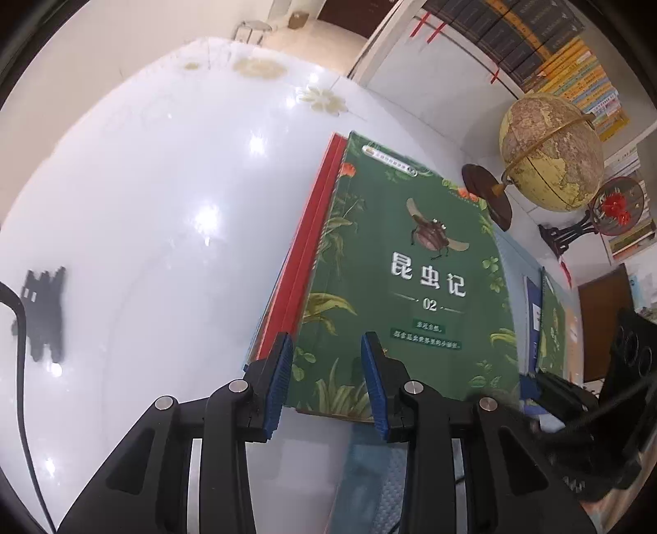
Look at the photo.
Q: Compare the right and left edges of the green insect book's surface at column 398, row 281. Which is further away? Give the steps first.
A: Normal (right, down, forward): x=0.26, y=-0.40, z=-0.88
Result: the right edge
